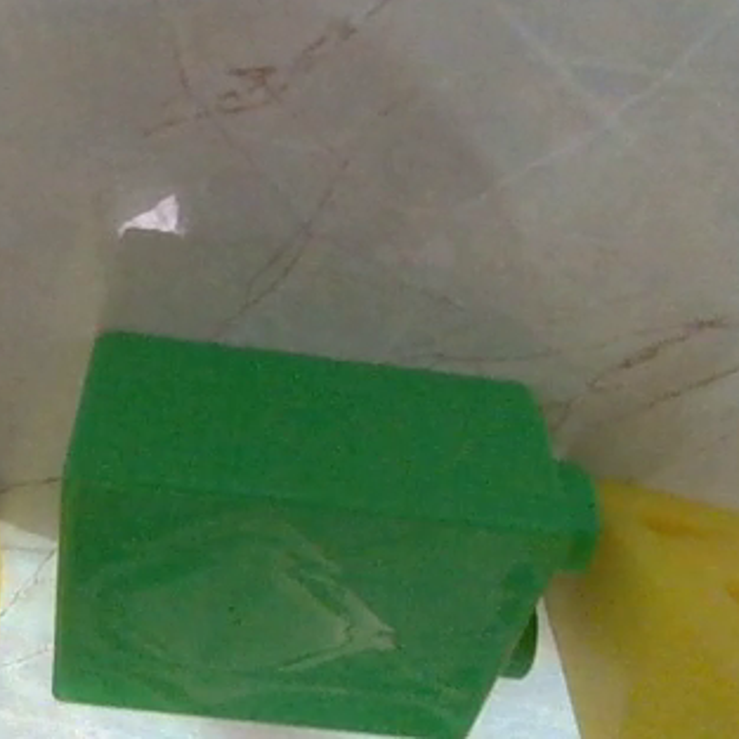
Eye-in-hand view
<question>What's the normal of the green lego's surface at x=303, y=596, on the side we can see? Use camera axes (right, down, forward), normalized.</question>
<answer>x=0.06, y=0.70, z=-0.71</answer>
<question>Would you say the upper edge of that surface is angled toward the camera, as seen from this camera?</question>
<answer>yes</answer>
